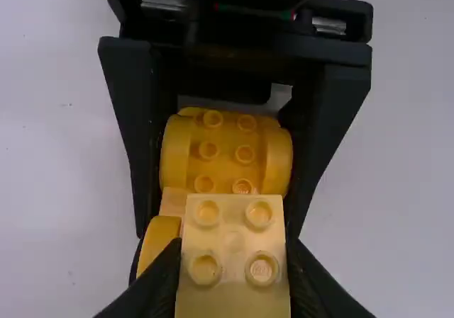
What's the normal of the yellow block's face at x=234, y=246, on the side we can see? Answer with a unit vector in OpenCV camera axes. [-0.01, -0.48, -0.88]
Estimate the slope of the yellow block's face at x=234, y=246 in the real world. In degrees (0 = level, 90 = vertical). 6°
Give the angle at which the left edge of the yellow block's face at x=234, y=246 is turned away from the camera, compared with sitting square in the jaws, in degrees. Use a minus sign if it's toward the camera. -1
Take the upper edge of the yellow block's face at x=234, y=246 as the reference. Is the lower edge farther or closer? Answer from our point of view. closer
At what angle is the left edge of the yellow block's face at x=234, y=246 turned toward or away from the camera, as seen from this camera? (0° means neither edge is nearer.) toward by 1°
